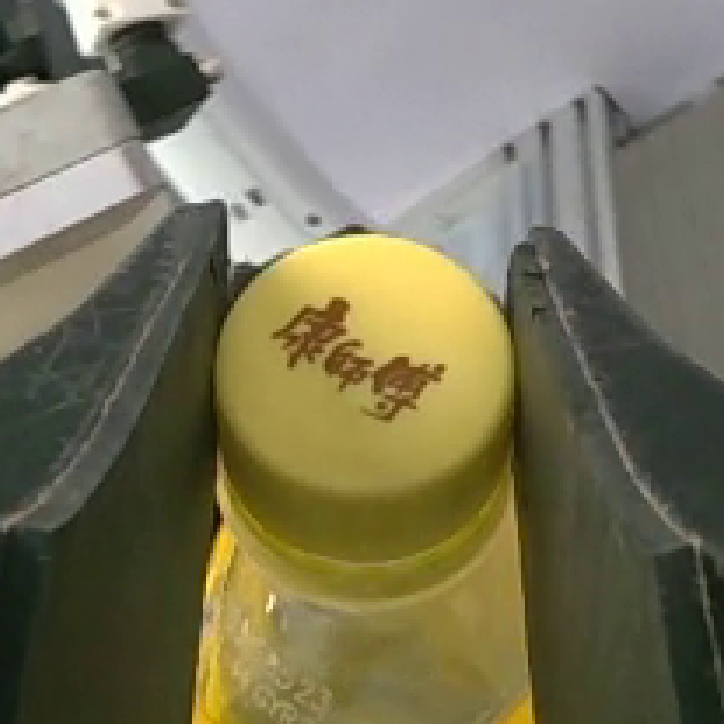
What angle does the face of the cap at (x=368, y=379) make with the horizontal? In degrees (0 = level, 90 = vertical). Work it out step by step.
Normal (right, down, forward): x=0.00, y=-0.40, z=-0.92
Up: x=-0.67, y=-0.57, z=-0.47
Result: 48 degrees.
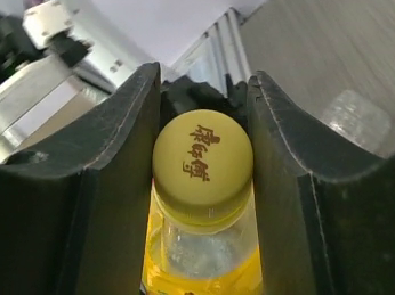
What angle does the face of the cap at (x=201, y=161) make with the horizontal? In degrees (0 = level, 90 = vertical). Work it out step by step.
Normal (right, down, forward): x=-0.03, y=-0.45, z=-0.89
Up: x=-0.76, y=-0.39, z=-0.53
Result: 48 degrees.
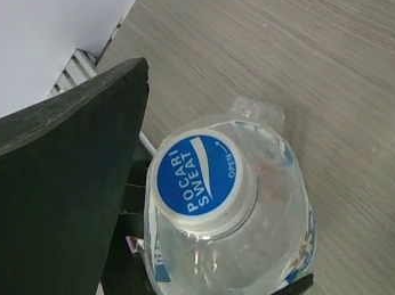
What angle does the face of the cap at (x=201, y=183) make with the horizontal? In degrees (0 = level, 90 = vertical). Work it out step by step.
Normal (right, down, forward): x=-0.20, y=-0.21, z=-0.96
Up: x=-0.70, y=-0.11, z=-0.71
Result: 33 degrees.
